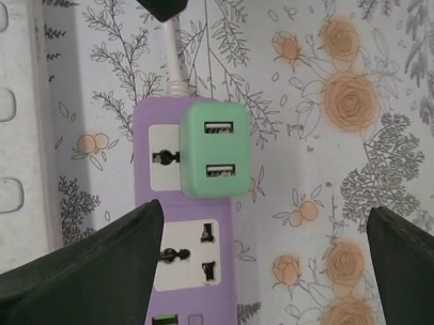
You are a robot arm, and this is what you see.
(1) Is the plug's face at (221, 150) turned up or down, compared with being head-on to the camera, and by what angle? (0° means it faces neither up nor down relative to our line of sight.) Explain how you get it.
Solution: Normal (right, down, forward): (0.16, -0.06, -0.99)
Result: 5 degrees up
